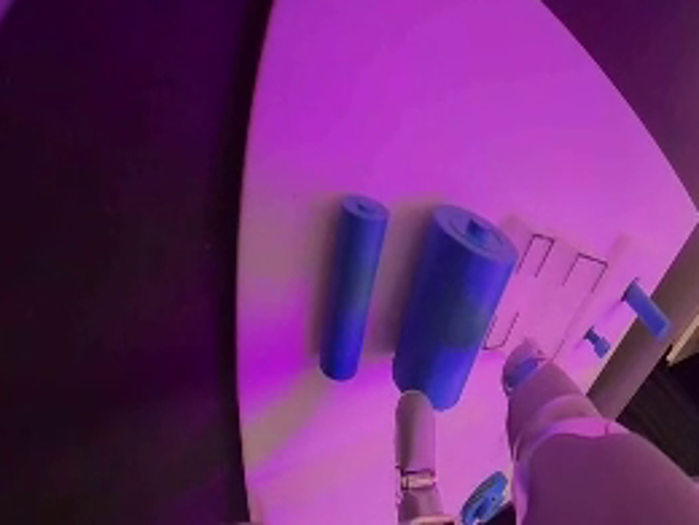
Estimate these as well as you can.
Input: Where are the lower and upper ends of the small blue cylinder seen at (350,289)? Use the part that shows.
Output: (337,379) and (368,198)
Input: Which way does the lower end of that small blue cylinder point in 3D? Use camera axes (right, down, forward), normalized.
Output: (-0.17, 0.87, 0.47)
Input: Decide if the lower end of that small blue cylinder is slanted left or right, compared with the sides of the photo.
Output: Left
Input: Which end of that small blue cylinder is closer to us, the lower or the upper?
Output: The upper end
